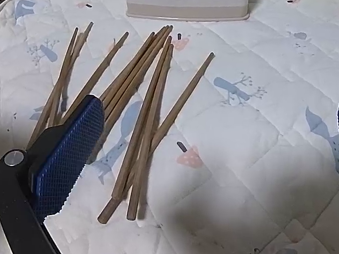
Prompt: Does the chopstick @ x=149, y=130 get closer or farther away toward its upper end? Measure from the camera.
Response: farther away

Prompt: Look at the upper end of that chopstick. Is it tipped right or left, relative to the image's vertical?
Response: right

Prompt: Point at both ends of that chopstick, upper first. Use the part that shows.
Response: x=171, y=39 and x=131, y=220

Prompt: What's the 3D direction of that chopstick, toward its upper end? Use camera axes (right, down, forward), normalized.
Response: (0.14, -0.79, 0.59)

